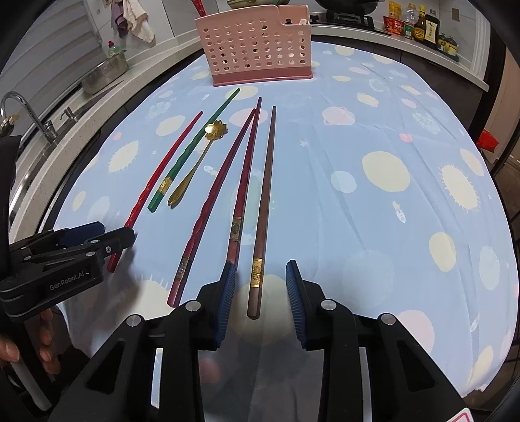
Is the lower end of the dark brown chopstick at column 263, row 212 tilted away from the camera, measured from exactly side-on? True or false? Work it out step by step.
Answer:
Ends: lower column 252, row 319; upper column 274, row 106
Axis, upper to lower (right, down, forward): x=-0.10, y=0.84, z=-0.53
Result: False.
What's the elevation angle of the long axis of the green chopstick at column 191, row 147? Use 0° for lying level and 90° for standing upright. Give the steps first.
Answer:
Ends: upper column 239, row 88; lower column 150, row 211
Axis, lower to upper (right, down, forward): x=0.28, y=-0.83, z=0.49
Up: x=-0.14, y=-0.52, z=-0.84
Result: 1°.
